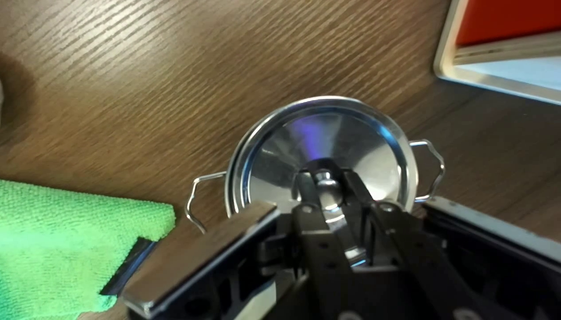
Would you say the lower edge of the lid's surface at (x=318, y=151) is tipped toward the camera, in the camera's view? no
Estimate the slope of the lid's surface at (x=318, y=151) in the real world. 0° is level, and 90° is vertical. 2°
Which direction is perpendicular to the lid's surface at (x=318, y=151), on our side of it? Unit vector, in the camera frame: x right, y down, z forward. (0.04, 0.28, -0.96)
